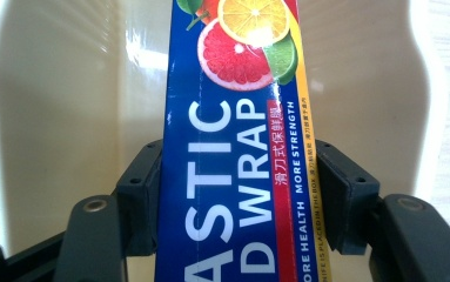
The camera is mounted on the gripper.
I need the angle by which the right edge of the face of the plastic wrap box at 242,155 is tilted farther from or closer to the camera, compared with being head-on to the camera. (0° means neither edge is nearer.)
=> 9 degrees farther
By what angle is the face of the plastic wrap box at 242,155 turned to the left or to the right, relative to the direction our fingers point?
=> 2 degrees right
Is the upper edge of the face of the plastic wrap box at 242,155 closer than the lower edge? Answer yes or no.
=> no
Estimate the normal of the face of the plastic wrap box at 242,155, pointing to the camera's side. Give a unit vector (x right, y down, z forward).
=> (0.08, -0.24, -0.97)
